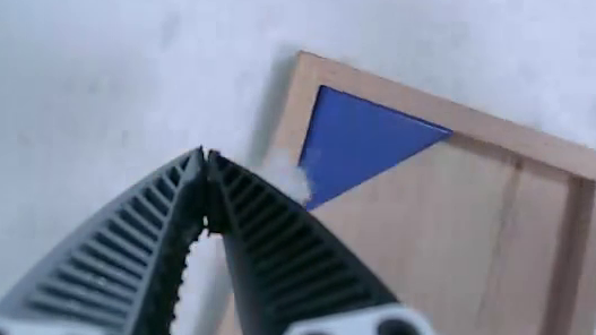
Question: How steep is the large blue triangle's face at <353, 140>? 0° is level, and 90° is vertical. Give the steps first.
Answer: Normal (right, down, forward): x=0.16, y=0.02, z=-0.99
Up: x=0.19, y=0.04, z=-0.98
Result: 2°

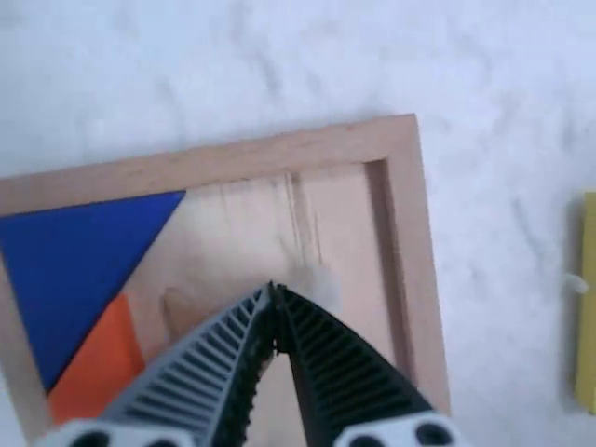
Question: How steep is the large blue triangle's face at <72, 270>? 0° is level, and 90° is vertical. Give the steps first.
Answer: Normal (right, down, forward): x=0.07, y=0.15, z=-0.99
Up: x=0.05, y=0.18, z=-0.98
Result: 2°

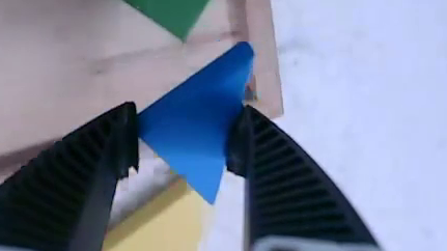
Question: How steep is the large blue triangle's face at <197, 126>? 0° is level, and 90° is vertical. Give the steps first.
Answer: Normal (right, down, forward): x=0.21, y=0.51, z=-0.83
Up: x=0.41, y=0.35, z=-0.84
Result: 15°

